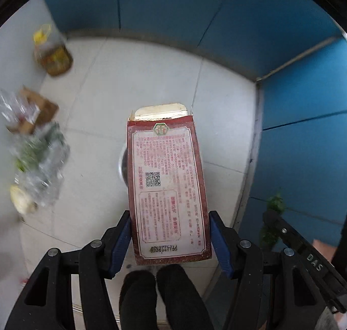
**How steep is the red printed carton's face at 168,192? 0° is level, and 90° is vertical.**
19 degrees

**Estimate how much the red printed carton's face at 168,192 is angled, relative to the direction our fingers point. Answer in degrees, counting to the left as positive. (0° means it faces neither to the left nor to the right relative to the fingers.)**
2

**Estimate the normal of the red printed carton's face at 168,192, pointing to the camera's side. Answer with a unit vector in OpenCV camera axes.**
[0.02, -0.28, -0.96]

